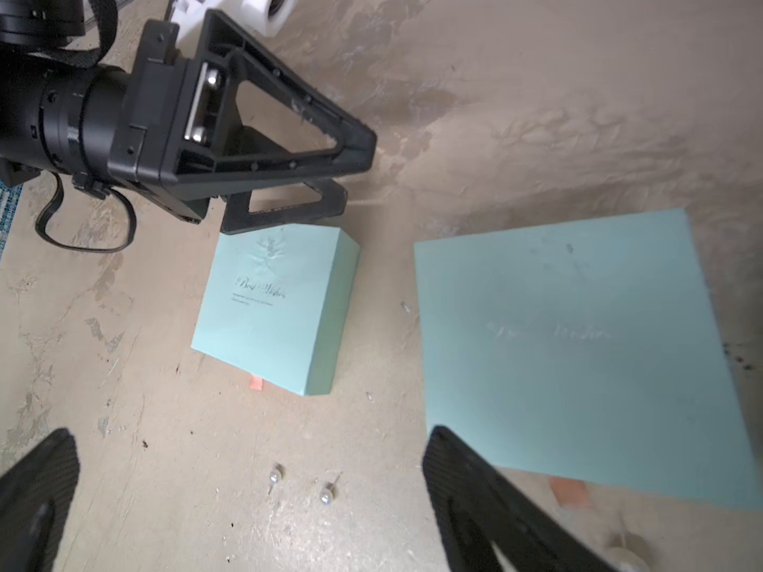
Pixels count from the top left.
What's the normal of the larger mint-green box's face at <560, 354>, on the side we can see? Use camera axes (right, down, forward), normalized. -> x=-0.27, y=-0.19, z=-0.94
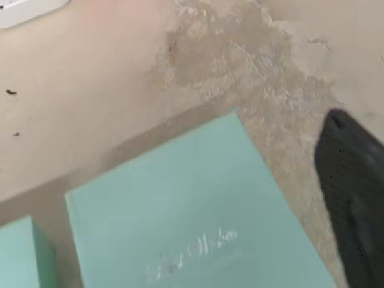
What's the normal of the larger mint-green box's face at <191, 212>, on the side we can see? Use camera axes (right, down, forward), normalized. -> x=-0.05, y=-0.40, z=-0.91
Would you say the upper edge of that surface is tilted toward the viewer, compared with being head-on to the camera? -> no
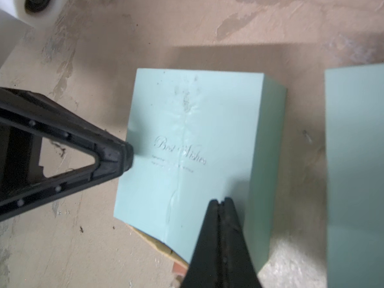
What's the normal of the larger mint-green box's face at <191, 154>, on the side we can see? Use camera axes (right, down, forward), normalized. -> x=-0.63, y=0.00, z=-0.77
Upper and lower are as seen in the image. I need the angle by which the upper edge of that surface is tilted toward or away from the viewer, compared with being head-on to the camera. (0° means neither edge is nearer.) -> 2° toward the viewer
